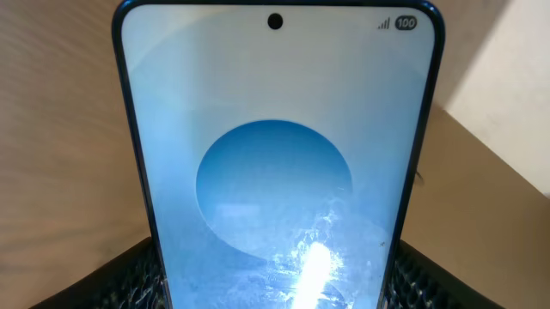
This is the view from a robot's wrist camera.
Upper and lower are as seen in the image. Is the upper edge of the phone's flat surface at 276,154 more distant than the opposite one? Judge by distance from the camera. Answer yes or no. No
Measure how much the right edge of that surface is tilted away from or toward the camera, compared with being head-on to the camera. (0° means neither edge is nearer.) Toward by 2°
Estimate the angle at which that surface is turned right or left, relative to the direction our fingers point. Left by 1°
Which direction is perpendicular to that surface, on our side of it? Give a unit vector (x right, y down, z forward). [-0.03, 0.37, -0.93]
